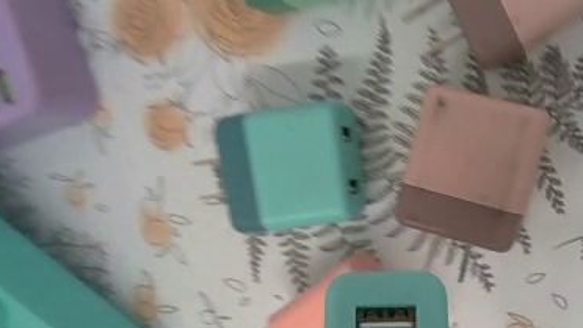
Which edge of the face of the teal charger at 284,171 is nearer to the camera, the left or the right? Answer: right
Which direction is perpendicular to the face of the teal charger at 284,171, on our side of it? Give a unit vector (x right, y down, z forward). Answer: x=-0.37, y=0.04, z=-0.93
